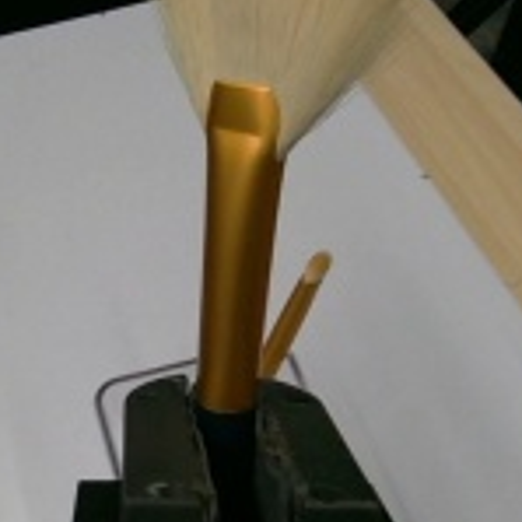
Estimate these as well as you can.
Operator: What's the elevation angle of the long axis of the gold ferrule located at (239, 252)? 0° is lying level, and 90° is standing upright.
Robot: 59 deg
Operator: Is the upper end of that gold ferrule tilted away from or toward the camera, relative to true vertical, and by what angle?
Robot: 31 deg away
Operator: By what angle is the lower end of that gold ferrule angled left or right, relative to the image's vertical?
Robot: 5 deg left
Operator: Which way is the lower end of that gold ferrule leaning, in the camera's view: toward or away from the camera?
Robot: Away
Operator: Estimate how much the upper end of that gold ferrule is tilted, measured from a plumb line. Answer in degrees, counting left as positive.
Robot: 1
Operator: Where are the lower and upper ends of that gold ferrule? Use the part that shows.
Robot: (225, 410) and (253, 82)
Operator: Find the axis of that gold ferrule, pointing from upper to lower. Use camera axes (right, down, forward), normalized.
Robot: [-0.08, 0.94, 0.32]
